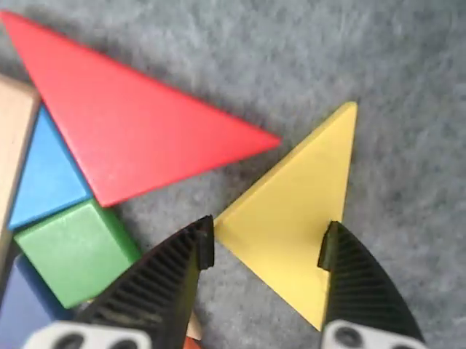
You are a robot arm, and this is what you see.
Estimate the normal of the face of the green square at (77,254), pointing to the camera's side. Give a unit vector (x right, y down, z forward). (0.03, 0.28, -0.96)
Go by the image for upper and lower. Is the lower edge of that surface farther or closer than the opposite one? Farther.
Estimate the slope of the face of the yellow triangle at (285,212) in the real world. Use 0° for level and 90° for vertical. 3 degrees.
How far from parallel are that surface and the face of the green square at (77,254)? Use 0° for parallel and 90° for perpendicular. 4 degrees.
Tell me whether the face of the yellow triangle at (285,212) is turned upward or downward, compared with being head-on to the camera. Down.
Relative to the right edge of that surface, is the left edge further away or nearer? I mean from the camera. Nearer.
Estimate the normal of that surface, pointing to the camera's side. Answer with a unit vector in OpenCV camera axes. (0.07, 0.33, -0.94)
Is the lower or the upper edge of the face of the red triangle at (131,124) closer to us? Upper.
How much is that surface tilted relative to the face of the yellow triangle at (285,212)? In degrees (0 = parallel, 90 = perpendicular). 2 degrees.
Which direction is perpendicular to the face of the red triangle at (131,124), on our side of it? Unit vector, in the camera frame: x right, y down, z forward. (0.04, 0.32, -0.95)
